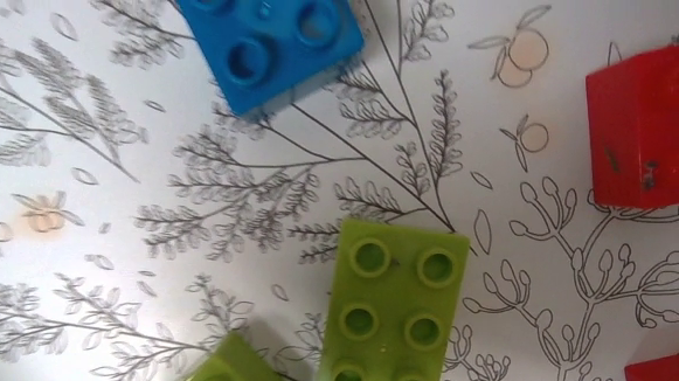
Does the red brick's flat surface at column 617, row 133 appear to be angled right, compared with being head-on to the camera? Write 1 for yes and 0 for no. 0
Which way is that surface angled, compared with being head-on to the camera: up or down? down
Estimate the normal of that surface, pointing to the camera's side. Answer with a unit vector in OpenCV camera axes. x=-0.98, y=0.19, z=-0.01
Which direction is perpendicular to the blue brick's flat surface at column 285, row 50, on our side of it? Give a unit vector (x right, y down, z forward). x=-0.02, y=0.05, z=-1.00
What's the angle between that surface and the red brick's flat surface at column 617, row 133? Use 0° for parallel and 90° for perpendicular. 88°
